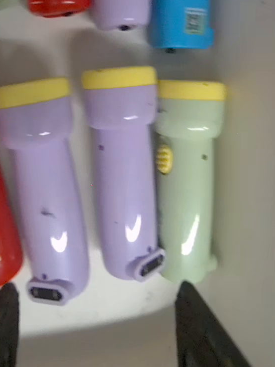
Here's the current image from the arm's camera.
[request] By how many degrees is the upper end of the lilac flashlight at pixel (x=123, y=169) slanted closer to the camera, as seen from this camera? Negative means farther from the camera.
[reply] 17
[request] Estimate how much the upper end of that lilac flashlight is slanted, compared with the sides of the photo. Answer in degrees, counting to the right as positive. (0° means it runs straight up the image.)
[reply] -1
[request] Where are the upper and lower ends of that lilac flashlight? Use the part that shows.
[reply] (x=121, y=67) and (x=126, y=281)
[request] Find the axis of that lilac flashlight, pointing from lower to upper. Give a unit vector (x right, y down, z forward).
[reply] [0.00, -0.95, -0.31]
